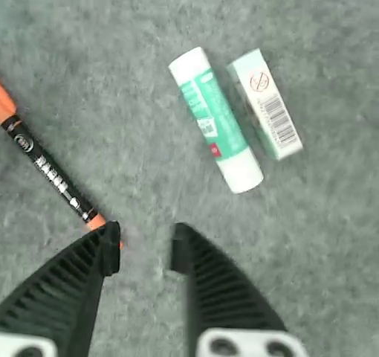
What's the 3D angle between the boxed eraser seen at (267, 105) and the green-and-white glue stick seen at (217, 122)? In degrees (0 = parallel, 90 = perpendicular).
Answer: 1°.
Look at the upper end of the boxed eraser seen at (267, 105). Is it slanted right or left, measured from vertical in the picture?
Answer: Left.
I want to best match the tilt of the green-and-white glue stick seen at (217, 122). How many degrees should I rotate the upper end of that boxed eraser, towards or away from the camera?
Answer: Turn it 1° away from the camera.
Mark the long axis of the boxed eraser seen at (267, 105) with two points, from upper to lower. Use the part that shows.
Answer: (243, 55) and (290, 155)
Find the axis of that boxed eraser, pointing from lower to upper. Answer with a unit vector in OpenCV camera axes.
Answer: x=-0.45, y=-0.87, z=-0.21
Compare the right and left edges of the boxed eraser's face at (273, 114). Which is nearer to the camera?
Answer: The left edge.
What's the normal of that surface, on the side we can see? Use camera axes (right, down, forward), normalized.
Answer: x=0.15, y=0.17, z=-0.97
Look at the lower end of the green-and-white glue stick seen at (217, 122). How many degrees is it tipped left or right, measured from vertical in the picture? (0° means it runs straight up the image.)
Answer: 26° right.
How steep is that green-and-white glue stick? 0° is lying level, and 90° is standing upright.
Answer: 1°.
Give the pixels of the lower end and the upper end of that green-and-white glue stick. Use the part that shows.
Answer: (251, 189) and (183, 54)
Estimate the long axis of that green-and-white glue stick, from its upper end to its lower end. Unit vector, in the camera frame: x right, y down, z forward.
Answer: x=0.45, y=0.87, z=0.19
